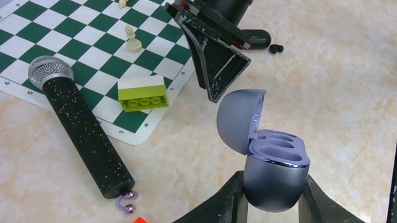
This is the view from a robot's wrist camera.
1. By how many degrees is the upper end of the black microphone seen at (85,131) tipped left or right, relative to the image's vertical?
31 degrees left
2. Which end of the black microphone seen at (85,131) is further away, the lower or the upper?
the upper end
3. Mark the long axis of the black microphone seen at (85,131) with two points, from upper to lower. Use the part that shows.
(39,57) and (123,194)
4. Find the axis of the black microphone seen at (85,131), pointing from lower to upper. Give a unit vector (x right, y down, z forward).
x=-0.52, y=-0.72, z=0.46
